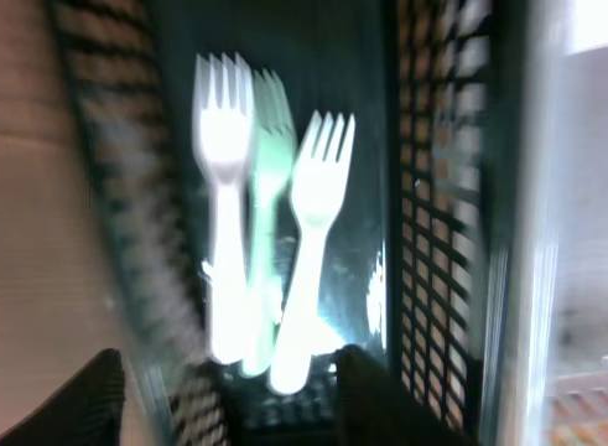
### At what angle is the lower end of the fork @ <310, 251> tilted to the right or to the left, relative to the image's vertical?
To the left by 9°.

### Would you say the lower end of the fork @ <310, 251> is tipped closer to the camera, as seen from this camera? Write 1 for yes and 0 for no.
0

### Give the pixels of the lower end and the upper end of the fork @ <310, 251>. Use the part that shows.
<286, 395> and <332, 112>

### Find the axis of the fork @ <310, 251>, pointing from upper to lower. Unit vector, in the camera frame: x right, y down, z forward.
(-0.14, 0.93, 0.34)

